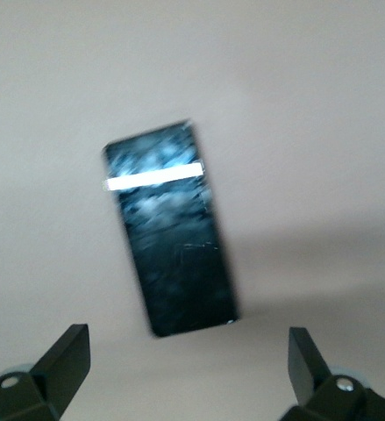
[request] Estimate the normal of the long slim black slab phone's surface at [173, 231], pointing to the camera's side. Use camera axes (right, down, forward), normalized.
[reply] x=-0.14, y=0.05, z=-0.99
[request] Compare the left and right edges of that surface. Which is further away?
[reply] Left.
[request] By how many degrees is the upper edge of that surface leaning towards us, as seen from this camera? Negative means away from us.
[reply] 6
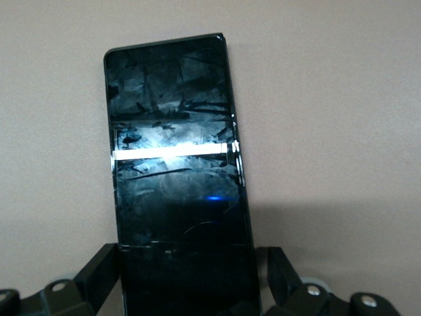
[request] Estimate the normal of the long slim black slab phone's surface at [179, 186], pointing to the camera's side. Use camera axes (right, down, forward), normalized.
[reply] x=-0.08, y=-0.09, z=-0.99
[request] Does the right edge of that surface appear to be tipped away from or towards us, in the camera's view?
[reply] Towards.
